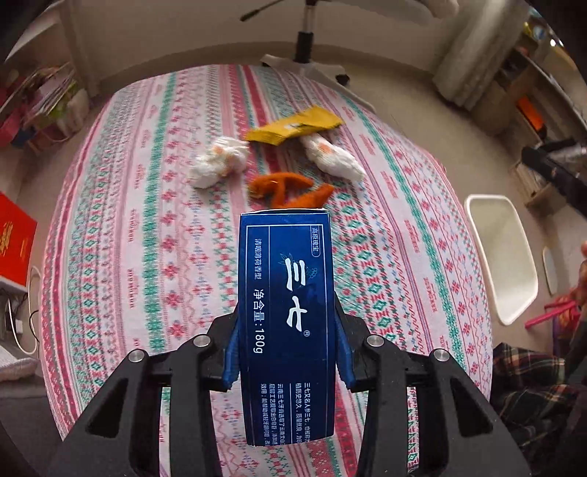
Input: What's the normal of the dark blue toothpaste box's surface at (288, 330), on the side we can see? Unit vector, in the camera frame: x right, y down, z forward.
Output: x=0.03, y=-0.24, z=-0.97
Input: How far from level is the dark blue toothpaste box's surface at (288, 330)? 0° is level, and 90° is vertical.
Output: 10°
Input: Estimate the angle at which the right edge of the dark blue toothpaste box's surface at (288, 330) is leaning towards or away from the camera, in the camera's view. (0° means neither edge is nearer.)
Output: 0°
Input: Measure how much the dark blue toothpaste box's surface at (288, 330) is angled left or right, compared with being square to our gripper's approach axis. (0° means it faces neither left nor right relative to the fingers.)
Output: 0°
